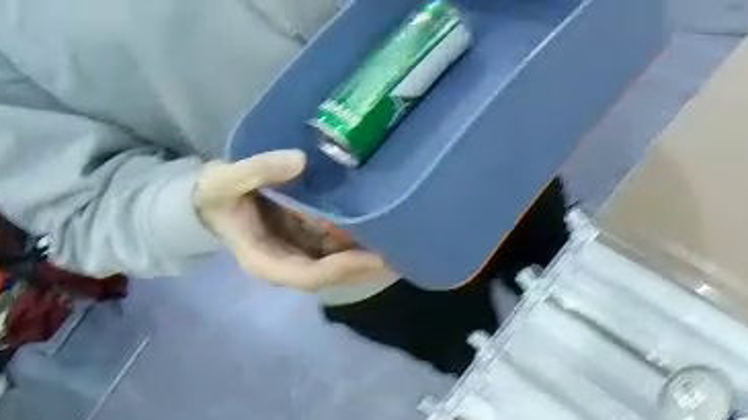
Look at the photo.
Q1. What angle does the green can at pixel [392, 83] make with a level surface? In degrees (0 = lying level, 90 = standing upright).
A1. 4°.

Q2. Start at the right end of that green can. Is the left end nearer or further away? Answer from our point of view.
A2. Nearer.

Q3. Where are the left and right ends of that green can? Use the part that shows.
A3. [323, 151] and [464, 17]

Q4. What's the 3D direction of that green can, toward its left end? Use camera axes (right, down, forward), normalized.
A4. x=-0.66, y=0.73, z=-0.17

